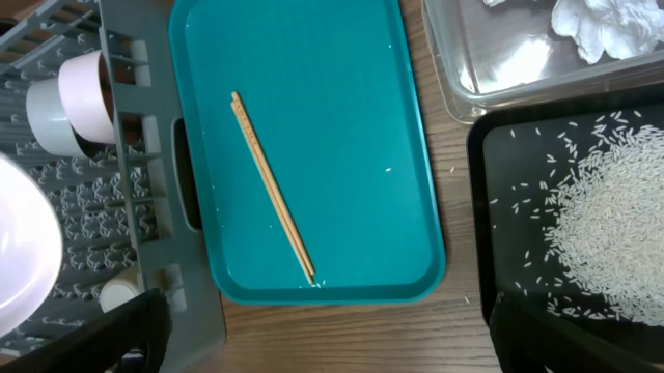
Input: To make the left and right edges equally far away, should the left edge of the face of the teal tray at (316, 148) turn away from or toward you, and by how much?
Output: Turn it 29 degrees toward me.
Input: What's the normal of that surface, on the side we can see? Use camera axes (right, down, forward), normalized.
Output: x=-0.45, y=0.08, z=-0.89
